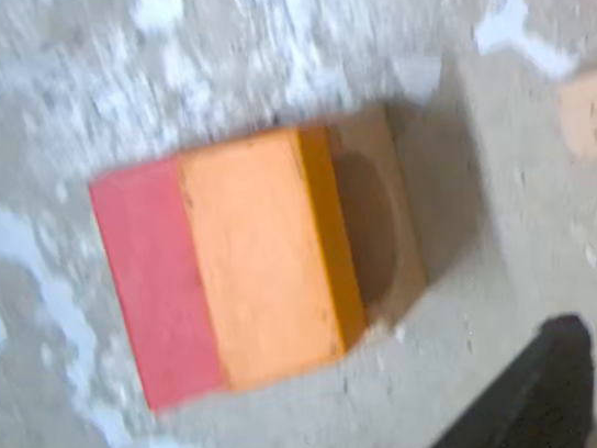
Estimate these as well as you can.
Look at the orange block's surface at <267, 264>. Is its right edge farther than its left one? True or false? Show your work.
Normal (right, down, forward): x=-0.44, y=0.26, z=-0.86
Result: false

